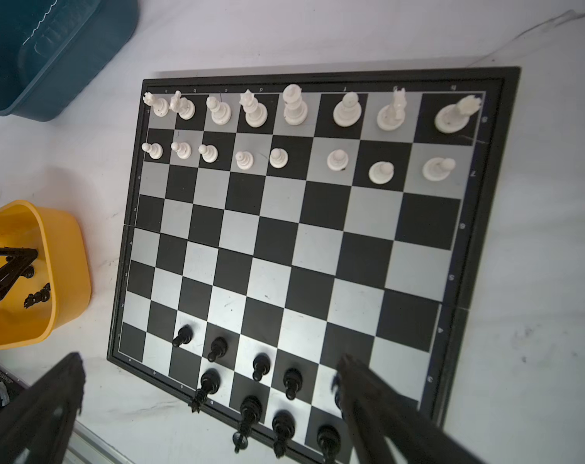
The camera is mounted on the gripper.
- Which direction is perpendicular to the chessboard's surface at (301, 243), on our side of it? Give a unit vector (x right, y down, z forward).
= [-0.10, 0.04, -0.99]
